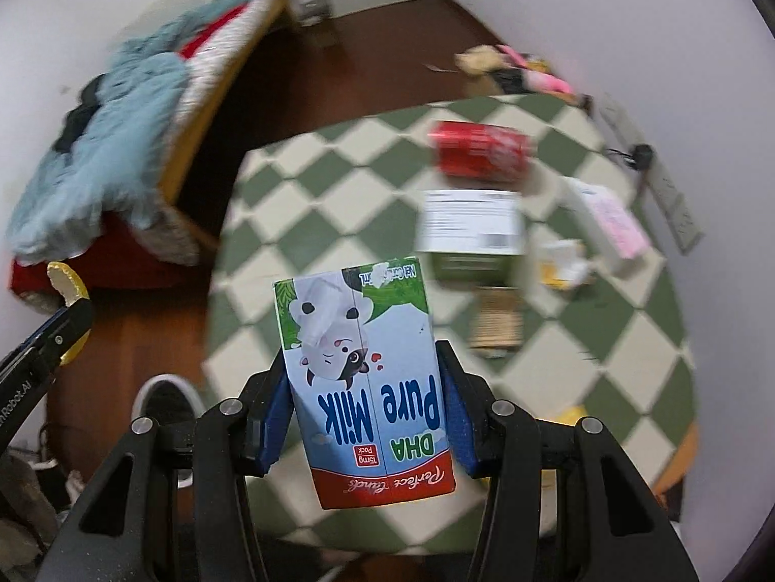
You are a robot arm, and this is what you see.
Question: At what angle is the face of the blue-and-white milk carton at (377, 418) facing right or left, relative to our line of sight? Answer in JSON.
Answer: {"direction": "left", "degrees": 2}

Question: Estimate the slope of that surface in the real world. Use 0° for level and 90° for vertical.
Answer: 19°

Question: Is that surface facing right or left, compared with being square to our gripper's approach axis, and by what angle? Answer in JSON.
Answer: {"direction": "left", "degrees": 5}

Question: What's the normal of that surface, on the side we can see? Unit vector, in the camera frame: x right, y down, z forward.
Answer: x=0.00, y=-0.12, z=-0.99

